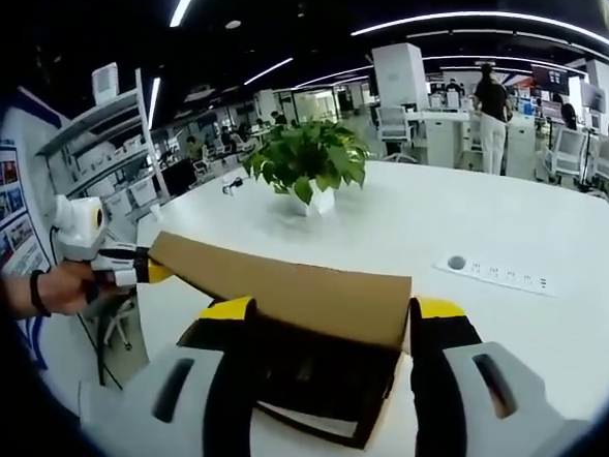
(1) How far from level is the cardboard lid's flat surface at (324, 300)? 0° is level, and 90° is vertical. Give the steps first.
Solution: Normal (right, down, forward): x=-0.33, y=-0.61, z=-0.72
Up: x=-0.24, y=-0.83, z=-0.51
Result: 18 degrees.
